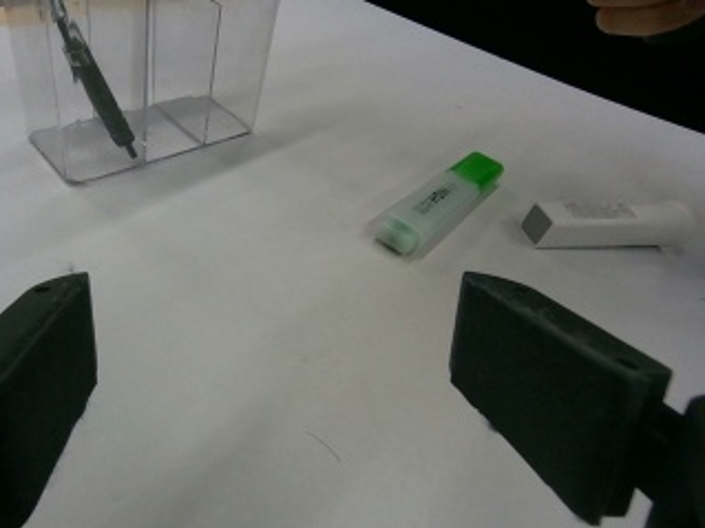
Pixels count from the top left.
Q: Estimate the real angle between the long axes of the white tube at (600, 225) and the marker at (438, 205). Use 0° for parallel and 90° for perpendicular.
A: 39°
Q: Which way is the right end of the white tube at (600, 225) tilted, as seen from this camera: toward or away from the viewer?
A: away from the viewer
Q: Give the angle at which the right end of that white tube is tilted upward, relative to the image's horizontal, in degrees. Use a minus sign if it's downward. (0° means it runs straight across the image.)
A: 1
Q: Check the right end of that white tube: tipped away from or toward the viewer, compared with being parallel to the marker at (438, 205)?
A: toward the viewer
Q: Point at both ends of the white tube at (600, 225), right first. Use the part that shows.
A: (694, 224) and (522, 226)
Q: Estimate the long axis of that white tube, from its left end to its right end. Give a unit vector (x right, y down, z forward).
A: x=0.93, y=-0.02, z=0.36
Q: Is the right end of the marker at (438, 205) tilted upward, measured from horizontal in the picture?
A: yes
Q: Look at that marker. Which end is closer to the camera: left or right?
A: the left end
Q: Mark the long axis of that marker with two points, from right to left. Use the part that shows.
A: (496, 159) and (385, 248)
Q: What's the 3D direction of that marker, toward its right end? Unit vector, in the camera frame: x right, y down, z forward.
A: x=0.55, y=-0.44, z=0.71
